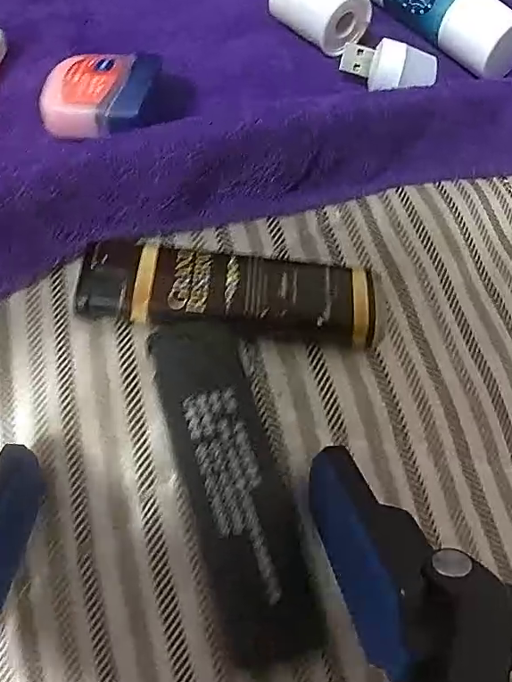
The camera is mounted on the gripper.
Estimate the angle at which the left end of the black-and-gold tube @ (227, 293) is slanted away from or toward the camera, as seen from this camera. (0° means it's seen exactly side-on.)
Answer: 2° toward
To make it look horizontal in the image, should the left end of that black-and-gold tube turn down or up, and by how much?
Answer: turn it 9° down
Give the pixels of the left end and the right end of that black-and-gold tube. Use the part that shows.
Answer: (77, 269) and (376, 318)
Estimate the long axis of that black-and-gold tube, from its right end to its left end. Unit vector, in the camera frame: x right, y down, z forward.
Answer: [-0.98, -0.16, -0.10]
